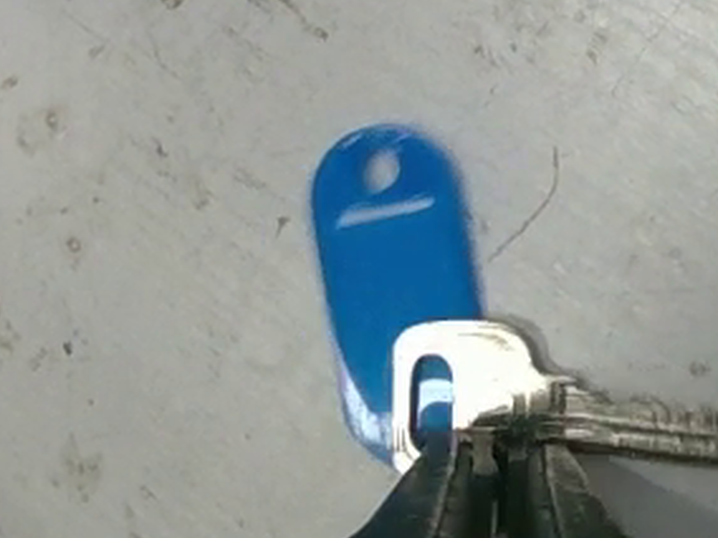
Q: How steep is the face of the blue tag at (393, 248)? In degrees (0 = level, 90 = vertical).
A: 2°
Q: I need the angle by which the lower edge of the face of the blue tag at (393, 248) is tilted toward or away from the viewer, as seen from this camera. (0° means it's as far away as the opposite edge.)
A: 1° toward
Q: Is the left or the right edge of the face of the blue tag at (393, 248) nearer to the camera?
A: right
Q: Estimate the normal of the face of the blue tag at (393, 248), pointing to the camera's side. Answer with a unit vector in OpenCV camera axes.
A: [-0.47, 0.00, -0.88]
